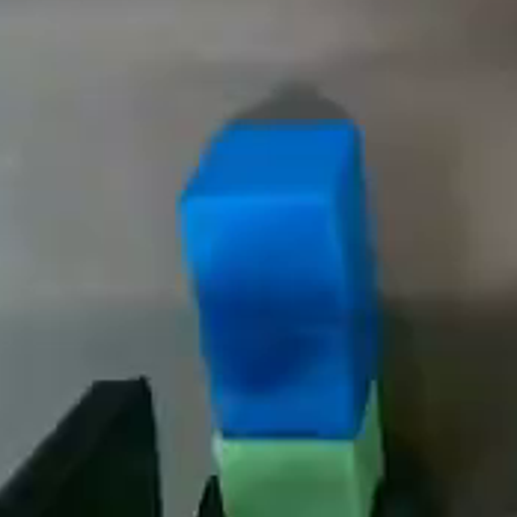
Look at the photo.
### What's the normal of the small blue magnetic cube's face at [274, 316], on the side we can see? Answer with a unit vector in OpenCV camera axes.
x=-0.14, y=0.47, z=-0.87

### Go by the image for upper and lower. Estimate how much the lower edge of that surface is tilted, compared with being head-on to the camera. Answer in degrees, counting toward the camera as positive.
-31

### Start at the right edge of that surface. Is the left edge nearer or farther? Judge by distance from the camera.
farther

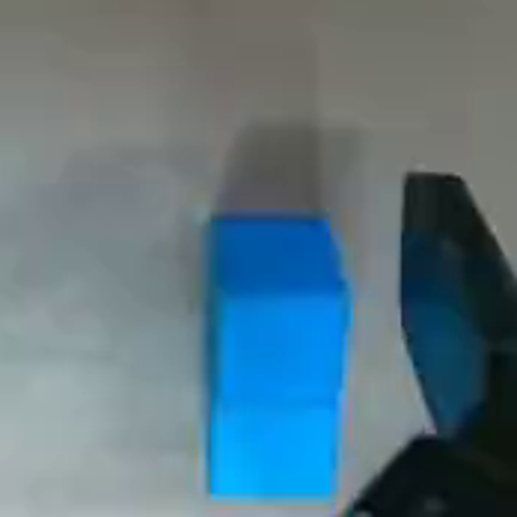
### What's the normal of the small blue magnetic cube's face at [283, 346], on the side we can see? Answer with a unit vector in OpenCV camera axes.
x=0.05, y=0.60, z=-0.80

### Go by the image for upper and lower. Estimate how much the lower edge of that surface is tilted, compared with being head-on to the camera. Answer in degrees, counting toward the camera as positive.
-41

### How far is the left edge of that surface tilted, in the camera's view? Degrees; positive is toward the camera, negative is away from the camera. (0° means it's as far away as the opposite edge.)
5

